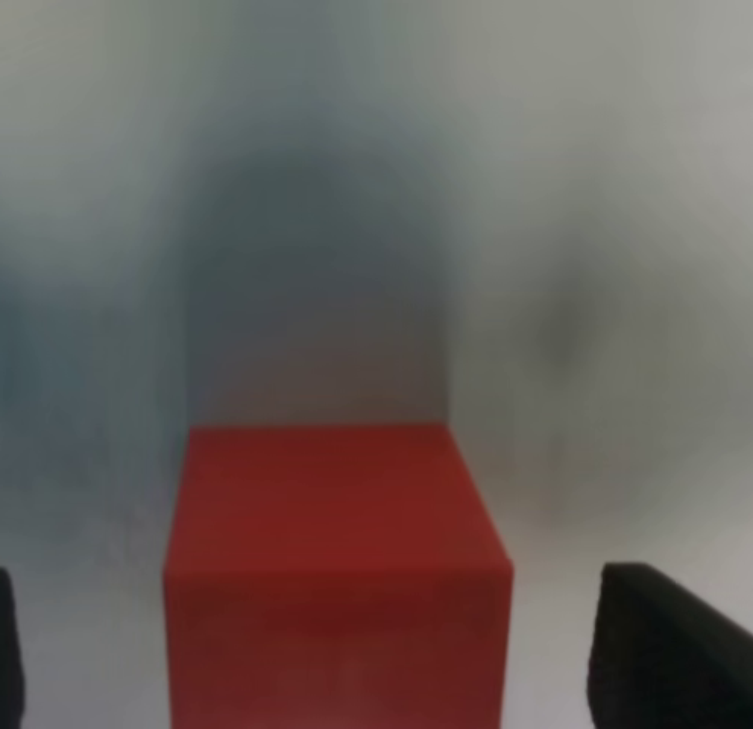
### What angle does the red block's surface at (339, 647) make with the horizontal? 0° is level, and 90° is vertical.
1°

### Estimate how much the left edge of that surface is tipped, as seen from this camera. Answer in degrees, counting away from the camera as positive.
-3

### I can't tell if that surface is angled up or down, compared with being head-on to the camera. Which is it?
Down

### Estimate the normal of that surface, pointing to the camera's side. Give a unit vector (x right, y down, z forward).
(0.08, 0.33, -0.94)

